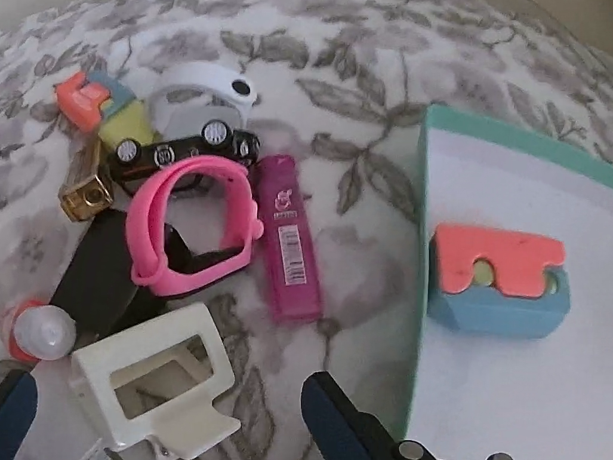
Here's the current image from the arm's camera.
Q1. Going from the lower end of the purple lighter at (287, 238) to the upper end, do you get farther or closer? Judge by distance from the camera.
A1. Farther.

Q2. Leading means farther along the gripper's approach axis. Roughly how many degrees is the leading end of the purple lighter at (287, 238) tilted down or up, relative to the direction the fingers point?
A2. Up by 49°.

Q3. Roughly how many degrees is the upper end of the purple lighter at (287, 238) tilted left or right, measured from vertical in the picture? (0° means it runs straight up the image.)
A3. Left by 9°.

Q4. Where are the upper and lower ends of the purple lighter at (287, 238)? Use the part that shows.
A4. (271, 155) and (298, 323)

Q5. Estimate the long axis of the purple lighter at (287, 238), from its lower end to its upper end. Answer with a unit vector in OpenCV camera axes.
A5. (-0.16, -0.85, 0.51)

